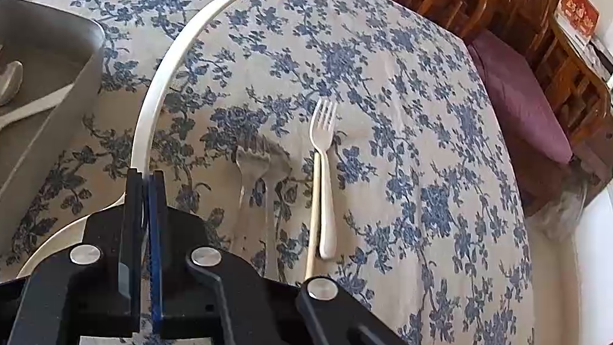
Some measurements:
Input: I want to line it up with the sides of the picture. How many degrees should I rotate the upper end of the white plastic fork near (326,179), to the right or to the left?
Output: turn it right by 3 degrees
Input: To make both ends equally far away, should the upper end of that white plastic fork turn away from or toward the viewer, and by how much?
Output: turn it toward the viewer by 38 degrees
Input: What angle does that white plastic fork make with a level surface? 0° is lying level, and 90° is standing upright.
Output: 3 degrees
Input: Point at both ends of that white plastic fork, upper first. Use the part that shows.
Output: (318,98) and (327,260)
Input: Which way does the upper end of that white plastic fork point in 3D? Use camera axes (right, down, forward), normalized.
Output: x=-0.03, y=-0.79, z=0.61
